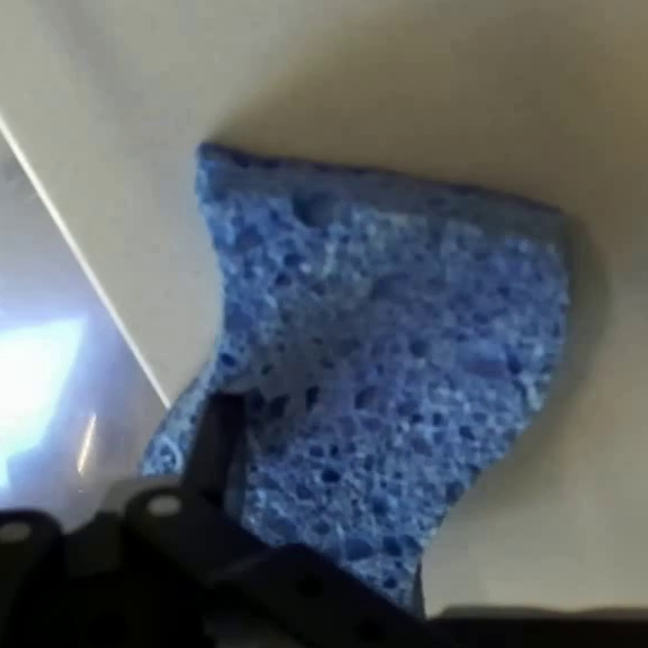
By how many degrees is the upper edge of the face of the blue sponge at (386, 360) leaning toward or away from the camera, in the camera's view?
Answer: 29 deg toward.
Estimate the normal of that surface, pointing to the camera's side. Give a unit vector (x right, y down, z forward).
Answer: x=0.01, y=0.44, z=-0.90
